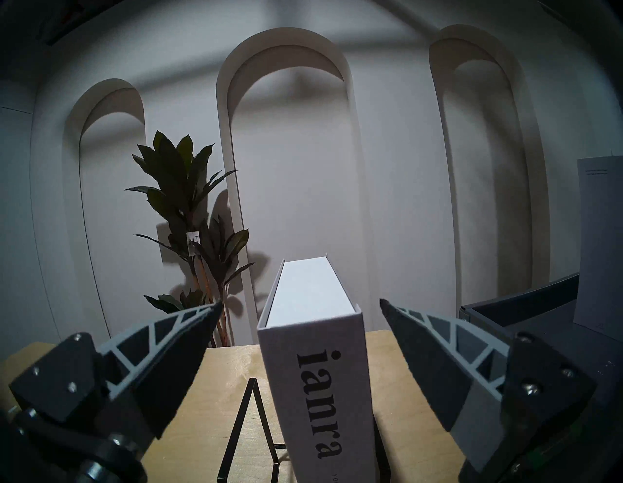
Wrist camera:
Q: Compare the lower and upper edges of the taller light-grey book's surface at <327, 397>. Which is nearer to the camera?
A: Upper
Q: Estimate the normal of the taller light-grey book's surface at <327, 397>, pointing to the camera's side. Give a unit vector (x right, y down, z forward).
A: (0.02, 0.12, -0.99)
